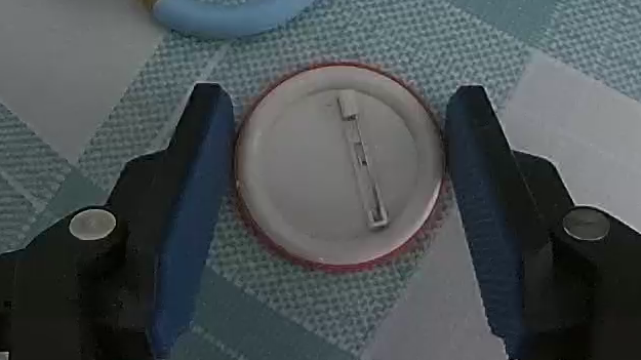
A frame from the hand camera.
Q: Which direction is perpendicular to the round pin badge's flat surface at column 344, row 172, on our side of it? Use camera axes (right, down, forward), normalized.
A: [0.00, -0.08, -1.00]
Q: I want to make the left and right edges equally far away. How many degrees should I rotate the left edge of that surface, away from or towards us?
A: turn it 2 deg away from us
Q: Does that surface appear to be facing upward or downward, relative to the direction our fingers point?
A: up
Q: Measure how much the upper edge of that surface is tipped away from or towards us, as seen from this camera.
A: 5 deg away
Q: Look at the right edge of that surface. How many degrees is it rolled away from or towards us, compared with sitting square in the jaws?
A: 2 deg away
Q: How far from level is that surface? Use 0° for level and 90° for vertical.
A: 3 deg
